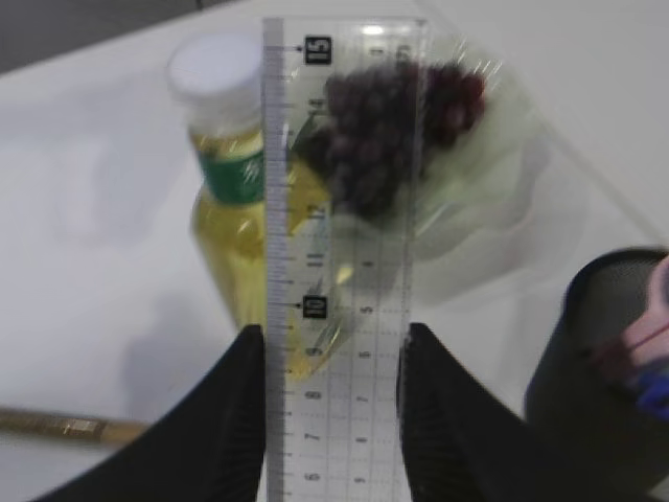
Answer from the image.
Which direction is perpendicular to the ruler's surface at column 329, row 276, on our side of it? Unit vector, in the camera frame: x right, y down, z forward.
(-0.02, 0.22, -0.97)
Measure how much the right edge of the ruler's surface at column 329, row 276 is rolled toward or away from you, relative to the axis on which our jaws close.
3 degrees toward.
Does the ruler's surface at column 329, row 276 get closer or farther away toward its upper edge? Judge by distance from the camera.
Closer.
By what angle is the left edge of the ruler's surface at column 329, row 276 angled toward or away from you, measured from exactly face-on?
2 degrees away.
